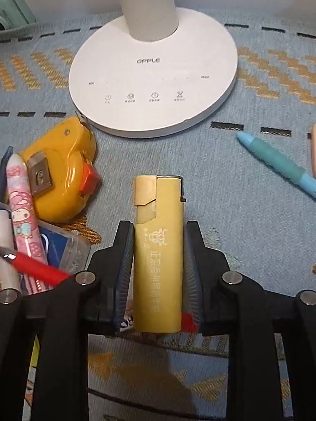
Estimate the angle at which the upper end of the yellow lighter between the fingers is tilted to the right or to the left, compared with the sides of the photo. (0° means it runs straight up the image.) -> 1 degree to the right
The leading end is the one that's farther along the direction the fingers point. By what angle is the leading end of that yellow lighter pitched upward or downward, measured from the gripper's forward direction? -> 56 degrees upward
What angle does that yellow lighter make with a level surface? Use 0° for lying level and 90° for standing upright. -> 2 degrees
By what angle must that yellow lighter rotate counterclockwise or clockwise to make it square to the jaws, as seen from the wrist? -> Turn it 2 degrees counterclockwise
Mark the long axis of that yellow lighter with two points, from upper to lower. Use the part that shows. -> x=161, y=175 and x=157, y=334
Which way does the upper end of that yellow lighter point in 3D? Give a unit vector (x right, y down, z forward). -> x=0.03, y=-0.99, z=0.16
